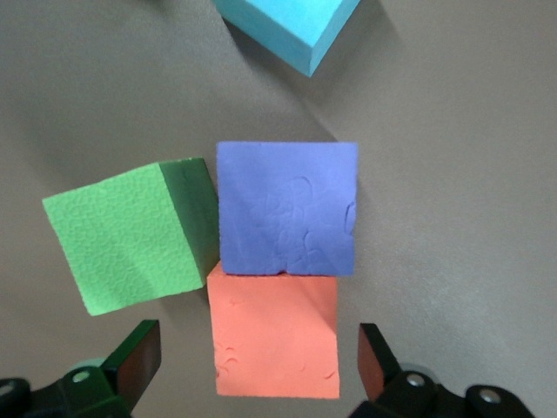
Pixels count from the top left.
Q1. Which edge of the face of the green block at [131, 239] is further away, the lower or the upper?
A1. Lower

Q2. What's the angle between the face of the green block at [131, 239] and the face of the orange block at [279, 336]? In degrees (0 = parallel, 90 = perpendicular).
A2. 1 deg

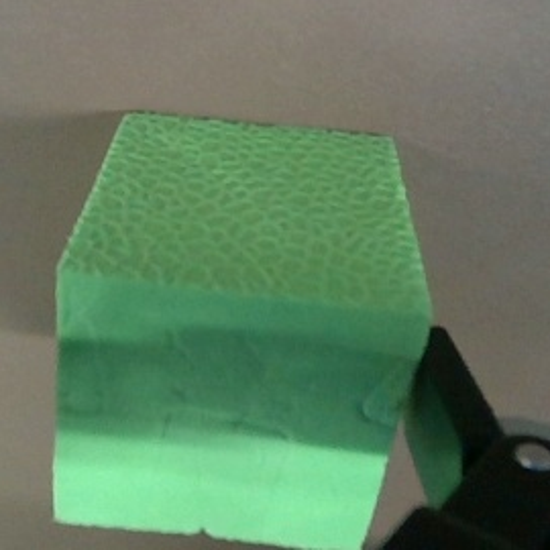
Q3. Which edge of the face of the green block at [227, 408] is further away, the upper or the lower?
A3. Lower

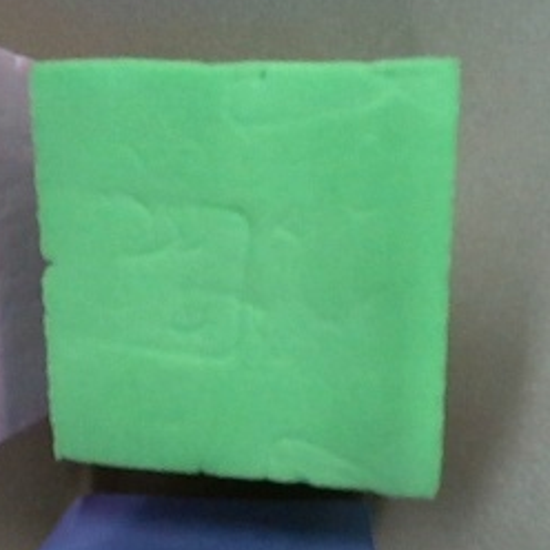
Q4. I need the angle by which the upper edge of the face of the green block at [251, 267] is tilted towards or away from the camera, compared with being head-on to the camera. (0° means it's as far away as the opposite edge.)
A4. 3 deg towards

